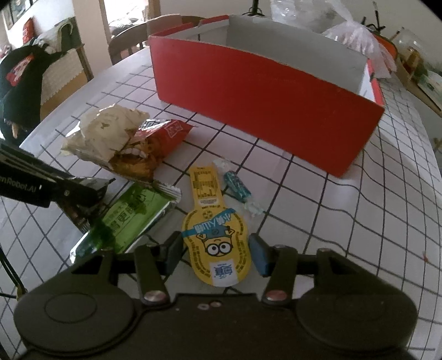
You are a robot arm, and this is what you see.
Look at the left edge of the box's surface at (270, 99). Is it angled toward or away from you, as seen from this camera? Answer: away
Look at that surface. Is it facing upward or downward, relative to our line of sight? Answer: down
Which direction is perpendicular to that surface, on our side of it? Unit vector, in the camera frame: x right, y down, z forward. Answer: x=-0.53, y=0.73, z=-0.43
